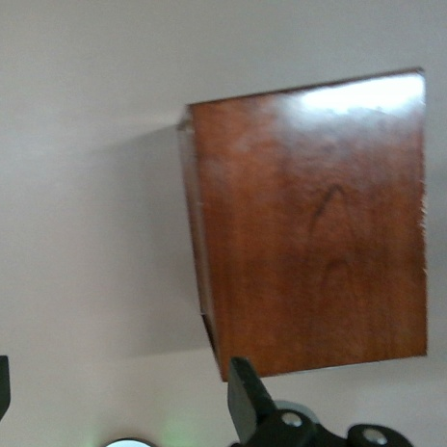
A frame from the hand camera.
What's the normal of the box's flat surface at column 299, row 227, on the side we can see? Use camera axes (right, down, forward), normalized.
(0.18, 0.15, -0.97)
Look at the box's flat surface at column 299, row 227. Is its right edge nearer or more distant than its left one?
More distant
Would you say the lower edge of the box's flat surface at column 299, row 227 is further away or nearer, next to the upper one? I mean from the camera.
Further away
